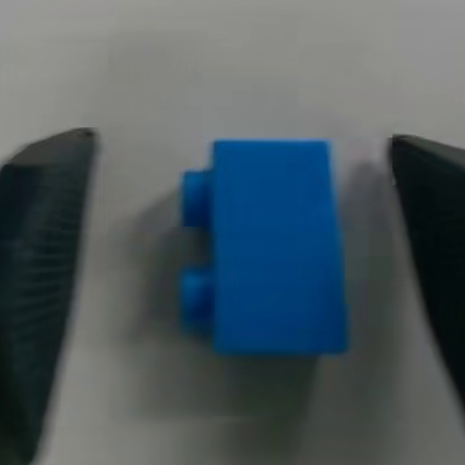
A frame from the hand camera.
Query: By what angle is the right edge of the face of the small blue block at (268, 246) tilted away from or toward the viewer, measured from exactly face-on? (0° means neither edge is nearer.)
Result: 5° away from the viewer
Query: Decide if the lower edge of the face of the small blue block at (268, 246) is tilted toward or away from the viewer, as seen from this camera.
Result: Toward the viewer
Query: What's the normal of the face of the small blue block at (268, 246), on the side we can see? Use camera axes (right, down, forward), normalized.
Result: (0.02, -0.25, -0.97)
